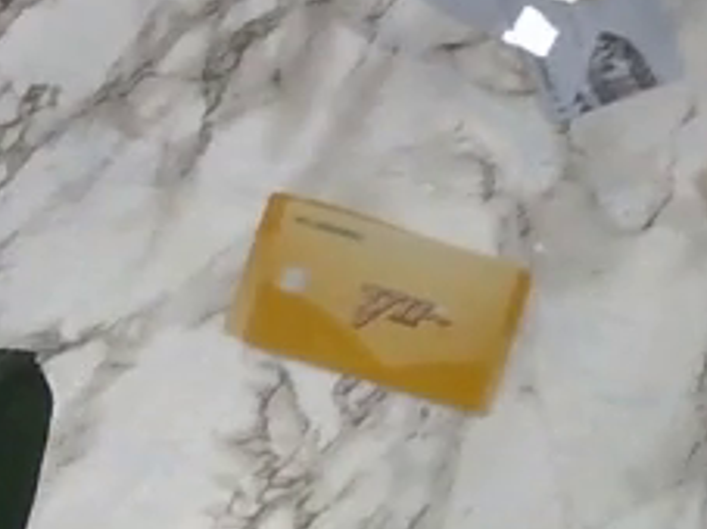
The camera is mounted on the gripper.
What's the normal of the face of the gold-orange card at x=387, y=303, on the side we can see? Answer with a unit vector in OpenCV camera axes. (-0.05, -0.16, -0.99)
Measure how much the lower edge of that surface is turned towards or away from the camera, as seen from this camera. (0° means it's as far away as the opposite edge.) Towards by 7 deg
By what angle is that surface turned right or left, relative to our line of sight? Left by 1 deg
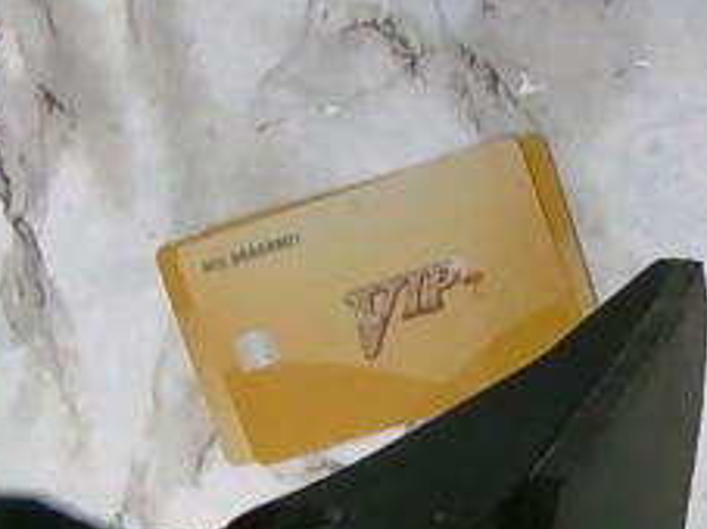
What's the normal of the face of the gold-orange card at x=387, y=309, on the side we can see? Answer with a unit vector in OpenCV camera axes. (-0.46, 0.19, -0.86)
